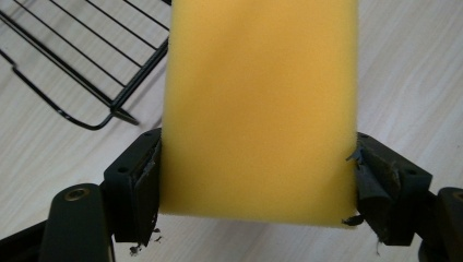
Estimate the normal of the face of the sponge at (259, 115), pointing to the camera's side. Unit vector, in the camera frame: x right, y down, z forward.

[-0.04, -0.03, -1.00]

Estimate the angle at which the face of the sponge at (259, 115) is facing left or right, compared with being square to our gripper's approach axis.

left by 2°

